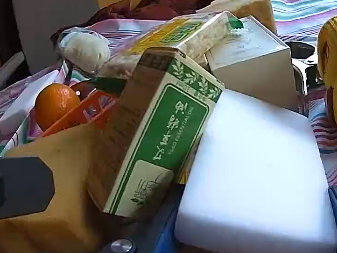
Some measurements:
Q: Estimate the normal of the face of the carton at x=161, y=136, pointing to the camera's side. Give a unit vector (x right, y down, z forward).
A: x=0.46, y=0.18, z=-0.87
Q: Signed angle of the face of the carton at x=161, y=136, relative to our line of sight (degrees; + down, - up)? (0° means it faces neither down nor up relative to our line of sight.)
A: 13
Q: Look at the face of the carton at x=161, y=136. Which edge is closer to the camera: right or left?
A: The left edge.
